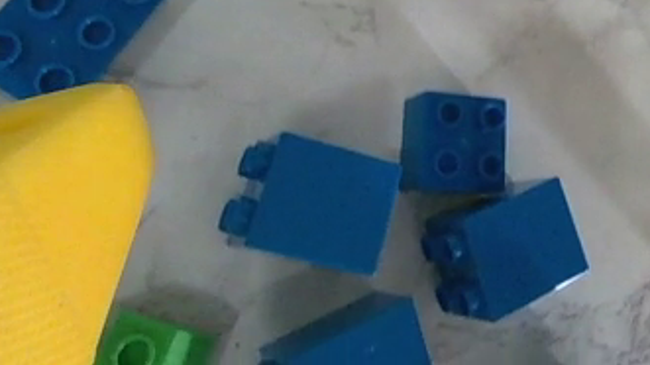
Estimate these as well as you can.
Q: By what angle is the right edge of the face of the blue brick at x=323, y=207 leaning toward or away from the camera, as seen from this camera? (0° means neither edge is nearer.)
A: away by 15°
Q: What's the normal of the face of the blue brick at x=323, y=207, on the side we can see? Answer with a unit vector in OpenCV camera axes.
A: x=0.27, y=-0.05, z=-0.96
